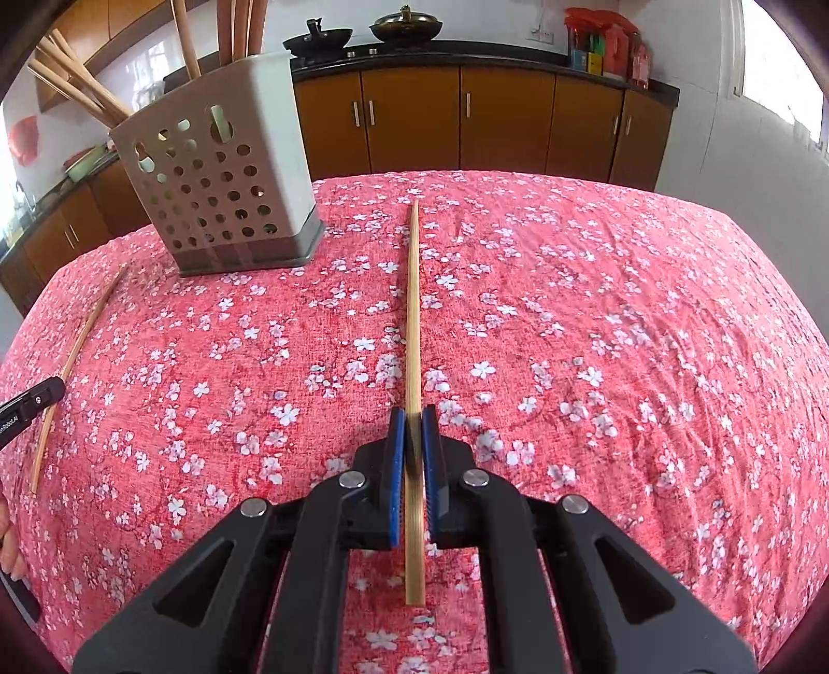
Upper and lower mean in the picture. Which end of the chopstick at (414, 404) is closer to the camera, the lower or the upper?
The lower end.
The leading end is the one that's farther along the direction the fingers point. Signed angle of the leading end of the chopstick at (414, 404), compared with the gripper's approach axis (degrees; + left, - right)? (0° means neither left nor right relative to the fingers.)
0
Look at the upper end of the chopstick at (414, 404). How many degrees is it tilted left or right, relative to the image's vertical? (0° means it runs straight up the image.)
0 deg.
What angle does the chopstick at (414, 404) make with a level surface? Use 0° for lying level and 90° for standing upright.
1 deg.
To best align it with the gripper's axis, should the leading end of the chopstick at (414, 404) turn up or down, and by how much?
Turn it 34 deg down.
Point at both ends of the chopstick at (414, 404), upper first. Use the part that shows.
(413, 199) and (414, 605)
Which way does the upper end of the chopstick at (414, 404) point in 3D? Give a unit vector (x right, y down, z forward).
(0.00, -0.76, 0.65)
